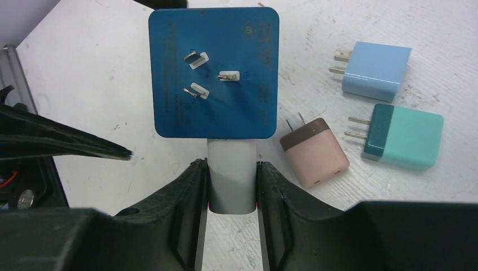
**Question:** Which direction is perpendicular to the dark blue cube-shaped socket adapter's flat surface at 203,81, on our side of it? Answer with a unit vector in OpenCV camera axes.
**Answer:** x=-0.05, y=0.18, z=-0.98

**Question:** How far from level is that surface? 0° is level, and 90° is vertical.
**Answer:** 33°

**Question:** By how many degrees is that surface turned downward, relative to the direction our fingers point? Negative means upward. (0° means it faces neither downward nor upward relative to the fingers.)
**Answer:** -39

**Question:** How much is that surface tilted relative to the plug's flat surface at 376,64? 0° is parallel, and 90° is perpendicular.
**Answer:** 34°

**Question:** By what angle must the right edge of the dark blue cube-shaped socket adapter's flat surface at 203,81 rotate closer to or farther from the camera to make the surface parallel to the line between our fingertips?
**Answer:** turn it farther from the camera by 4°

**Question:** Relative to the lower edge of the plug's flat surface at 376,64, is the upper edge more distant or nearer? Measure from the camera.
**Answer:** more distant

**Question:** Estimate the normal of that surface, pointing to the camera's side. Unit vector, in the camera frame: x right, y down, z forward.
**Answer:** x=-0.35, y=-0.32, z=-0.88

